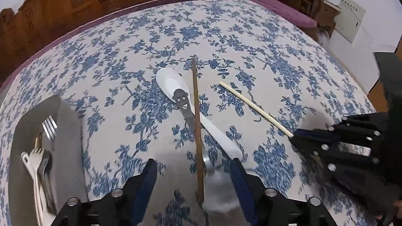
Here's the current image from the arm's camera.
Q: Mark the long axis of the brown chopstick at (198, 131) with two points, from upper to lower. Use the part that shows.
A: (193, 58) and (201, 203)
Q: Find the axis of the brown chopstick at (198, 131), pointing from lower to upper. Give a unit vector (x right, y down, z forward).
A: (-0.06, -0.82, 0.57)
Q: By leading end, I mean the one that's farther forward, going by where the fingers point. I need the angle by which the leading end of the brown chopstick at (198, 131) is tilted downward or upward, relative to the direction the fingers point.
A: 43 deg up
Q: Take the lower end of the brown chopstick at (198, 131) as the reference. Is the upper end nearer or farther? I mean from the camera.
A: Farther
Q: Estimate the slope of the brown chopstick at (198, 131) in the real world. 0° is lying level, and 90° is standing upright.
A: 0 deg
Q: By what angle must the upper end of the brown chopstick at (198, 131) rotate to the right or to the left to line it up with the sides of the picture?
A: Turn it 3 deg right
